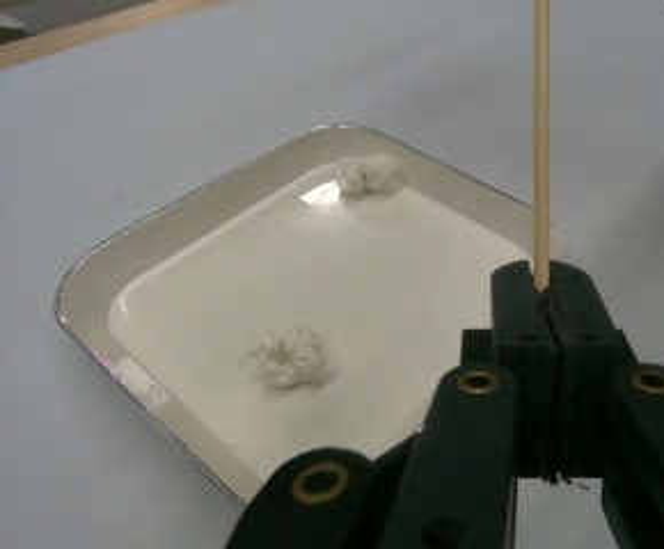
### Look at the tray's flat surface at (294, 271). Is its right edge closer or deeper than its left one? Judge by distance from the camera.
Closer.

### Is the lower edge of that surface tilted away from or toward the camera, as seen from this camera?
Toward.

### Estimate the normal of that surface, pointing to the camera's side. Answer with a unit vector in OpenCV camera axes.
(-0.19, -0.65, -0.73)

